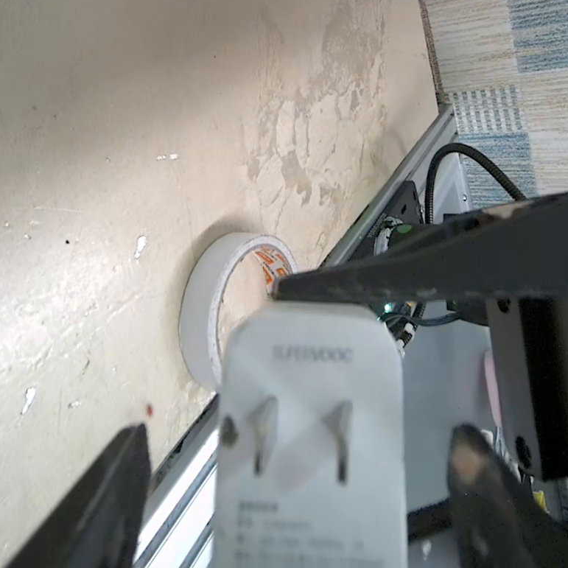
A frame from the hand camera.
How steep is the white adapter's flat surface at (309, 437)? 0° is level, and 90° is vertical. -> 61 degrees
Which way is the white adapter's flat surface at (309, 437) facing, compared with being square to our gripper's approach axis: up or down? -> Up
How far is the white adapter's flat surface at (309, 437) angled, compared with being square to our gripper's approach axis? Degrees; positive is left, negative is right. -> 7
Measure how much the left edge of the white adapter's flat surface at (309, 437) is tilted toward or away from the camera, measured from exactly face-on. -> 4 degrees away from the camera
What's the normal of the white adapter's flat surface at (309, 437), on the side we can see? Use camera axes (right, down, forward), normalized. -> [-0.11, -0.01, -0.99]
